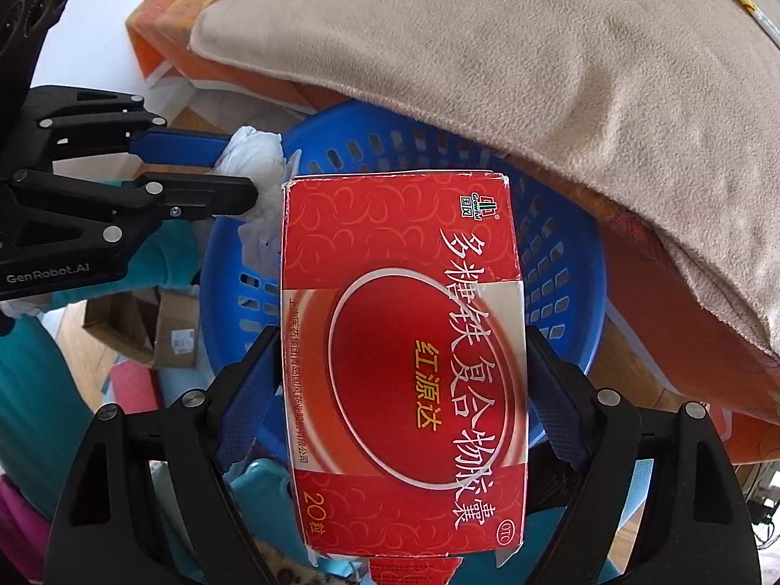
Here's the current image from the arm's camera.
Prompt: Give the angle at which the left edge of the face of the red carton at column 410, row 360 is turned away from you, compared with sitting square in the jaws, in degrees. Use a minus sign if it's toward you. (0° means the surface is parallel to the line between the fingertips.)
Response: 1

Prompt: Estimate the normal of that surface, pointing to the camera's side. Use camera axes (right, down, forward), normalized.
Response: (-0.05, -0.14, -0.99)

